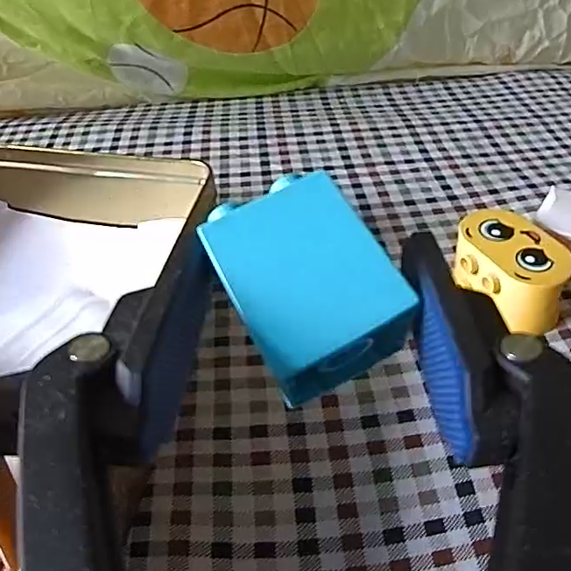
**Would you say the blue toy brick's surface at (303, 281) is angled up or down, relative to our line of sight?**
up

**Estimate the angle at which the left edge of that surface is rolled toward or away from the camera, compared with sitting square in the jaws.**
away by 5°

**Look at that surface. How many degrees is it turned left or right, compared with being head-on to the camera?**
left by 4°

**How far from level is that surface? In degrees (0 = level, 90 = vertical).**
25°

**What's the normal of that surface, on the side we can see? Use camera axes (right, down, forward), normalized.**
(-0.10, -0.38, -0.92)

